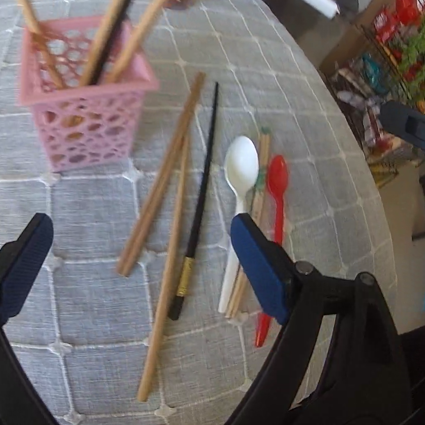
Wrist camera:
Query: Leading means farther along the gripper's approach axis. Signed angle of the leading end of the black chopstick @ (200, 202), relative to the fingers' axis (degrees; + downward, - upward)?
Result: -43
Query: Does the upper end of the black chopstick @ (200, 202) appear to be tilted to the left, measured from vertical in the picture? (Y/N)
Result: N
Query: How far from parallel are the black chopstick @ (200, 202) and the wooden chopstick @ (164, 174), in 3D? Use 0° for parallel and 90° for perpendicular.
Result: 7°
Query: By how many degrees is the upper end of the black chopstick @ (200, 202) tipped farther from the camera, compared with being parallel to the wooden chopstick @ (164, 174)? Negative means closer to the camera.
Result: -1
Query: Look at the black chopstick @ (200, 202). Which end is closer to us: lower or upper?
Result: the lower end
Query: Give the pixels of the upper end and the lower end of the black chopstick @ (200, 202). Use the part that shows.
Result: (217, 82) and (173, 320)
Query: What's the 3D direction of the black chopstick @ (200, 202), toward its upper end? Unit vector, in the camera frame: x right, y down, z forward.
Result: [0.14, -0.93, 0.35]
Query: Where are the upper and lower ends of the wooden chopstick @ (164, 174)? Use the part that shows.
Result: (202, 72) and (121, 275)
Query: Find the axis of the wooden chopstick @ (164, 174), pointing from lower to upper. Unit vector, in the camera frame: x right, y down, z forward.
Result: [0.25, -0.89, 0.37]
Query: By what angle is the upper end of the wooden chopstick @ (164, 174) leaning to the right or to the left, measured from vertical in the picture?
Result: 22° to the right
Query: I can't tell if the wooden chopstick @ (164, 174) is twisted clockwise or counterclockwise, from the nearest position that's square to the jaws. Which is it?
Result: clockwise
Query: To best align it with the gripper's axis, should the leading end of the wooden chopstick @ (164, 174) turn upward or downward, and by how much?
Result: turn it 43° downward
